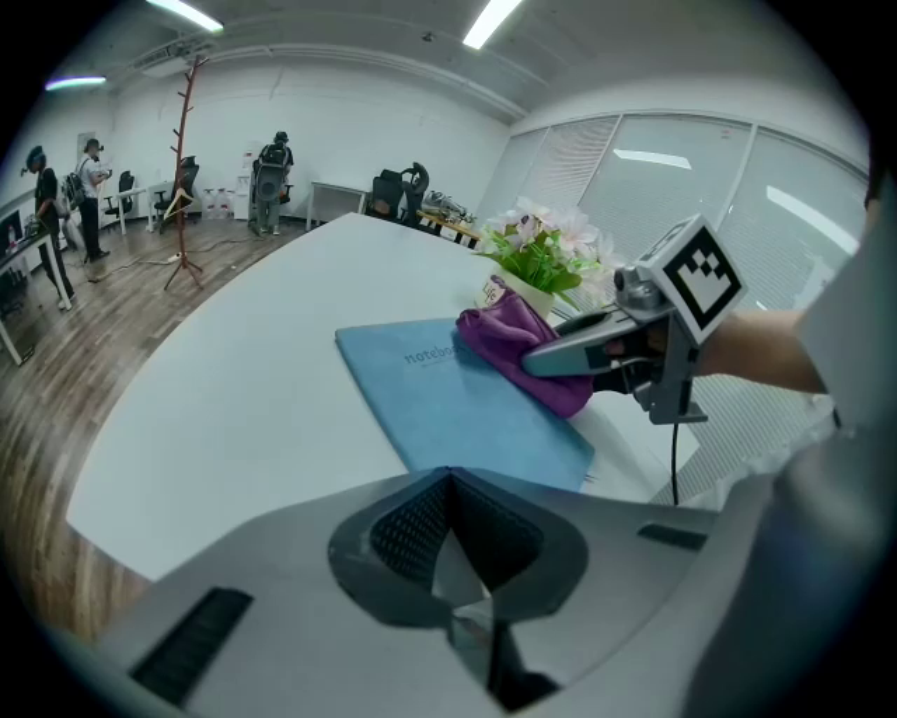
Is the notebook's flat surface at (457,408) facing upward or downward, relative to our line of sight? Upward.
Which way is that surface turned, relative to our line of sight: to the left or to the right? To the right.
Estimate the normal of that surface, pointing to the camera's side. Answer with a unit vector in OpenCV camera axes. x=0.36, y=-0.71, z=-0.61
